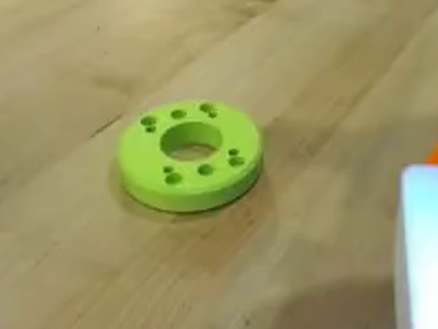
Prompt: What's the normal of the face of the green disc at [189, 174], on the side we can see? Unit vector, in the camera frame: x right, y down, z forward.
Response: (-0.05, -0.72, -0.70)

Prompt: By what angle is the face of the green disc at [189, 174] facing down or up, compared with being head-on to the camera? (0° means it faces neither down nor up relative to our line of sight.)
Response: up by 45°

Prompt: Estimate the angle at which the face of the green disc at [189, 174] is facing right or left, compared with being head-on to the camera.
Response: left by 7°

